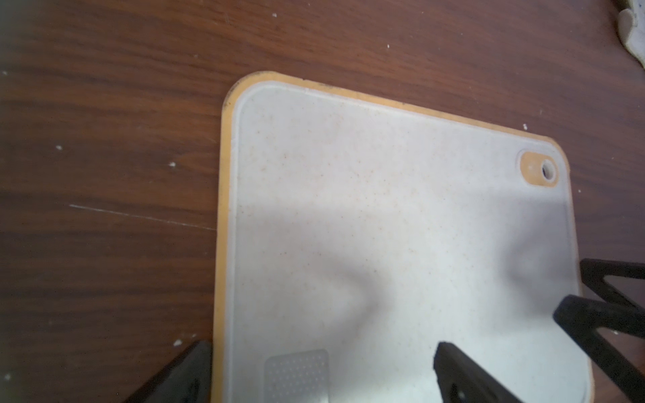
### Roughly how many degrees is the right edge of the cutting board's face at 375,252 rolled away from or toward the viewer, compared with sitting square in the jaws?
18 degrees away from the viewer

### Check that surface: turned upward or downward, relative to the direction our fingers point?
Upward

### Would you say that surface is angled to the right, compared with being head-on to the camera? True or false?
True

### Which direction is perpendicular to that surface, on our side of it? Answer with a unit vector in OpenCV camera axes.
[0.30, -0.15, -0.94]

